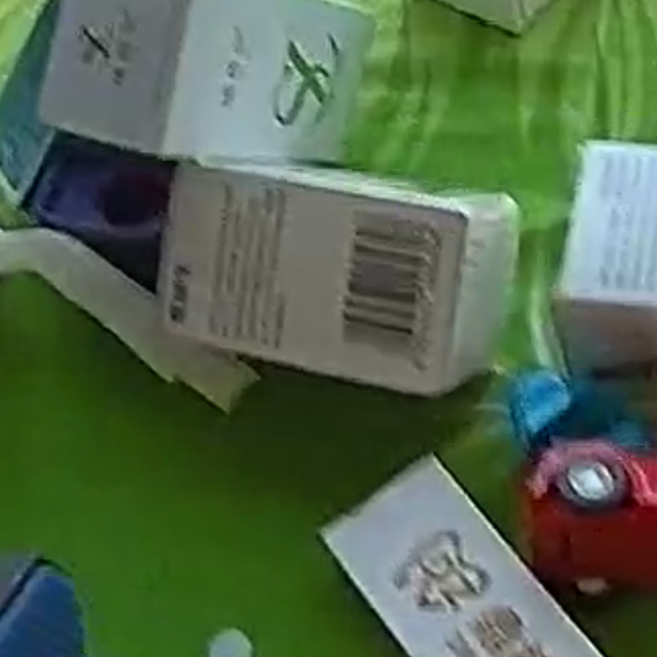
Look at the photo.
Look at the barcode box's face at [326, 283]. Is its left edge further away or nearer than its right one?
Further away.
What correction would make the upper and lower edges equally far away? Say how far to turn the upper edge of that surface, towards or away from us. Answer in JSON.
{"turn": "away", "degrees": 5}
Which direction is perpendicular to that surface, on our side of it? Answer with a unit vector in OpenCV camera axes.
(-0.39, 0.11, -0.91)
